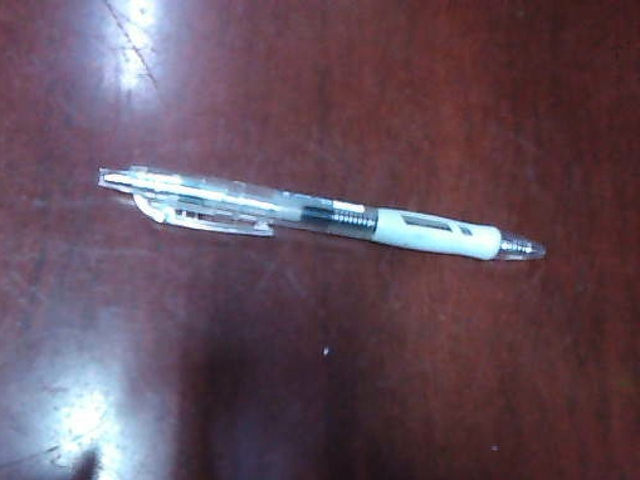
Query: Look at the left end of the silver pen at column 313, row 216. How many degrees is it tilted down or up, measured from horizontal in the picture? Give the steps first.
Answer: Ends: left column 98, row 186; right column 546, row 247
Result: 8° up
